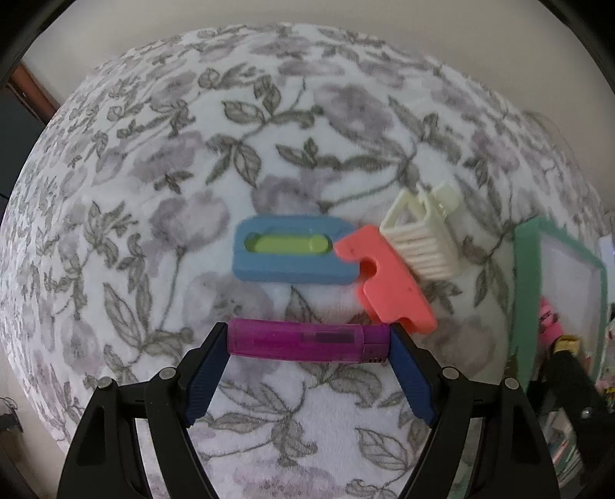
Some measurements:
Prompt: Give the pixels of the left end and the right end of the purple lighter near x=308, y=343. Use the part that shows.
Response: x=226, y=336 and x=390, y=343

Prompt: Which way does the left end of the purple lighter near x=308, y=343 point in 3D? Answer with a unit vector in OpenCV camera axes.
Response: [-1.00, -0.06, -0.03]

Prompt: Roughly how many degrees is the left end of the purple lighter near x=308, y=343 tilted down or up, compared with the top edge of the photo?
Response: Up by 2 degrees

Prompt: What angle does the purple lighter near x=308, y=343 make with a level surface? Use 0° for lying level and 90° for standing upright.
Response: 0 degrees

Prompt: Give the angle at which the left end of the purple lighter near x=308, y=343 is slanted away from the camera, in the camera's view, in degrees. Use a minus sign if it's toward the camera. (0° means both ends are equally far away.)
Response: -4

